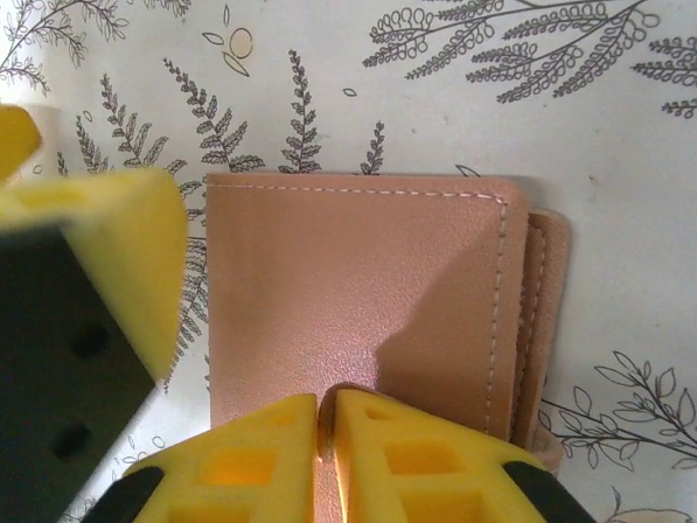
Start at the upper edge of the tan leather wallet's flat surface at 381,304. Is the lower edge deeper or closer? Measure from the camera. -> deeper
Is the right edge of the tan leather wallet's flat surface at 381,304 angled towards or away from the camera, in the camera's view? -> towards
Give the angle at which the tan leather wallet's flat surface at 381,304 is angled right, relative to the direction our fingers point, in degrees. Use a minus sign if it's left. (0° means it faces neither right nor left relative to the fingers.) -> -34
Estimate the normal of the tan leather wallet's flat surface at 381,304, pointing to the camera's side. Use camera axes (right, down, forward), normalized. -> (-0.50, 0.17, -0.85)
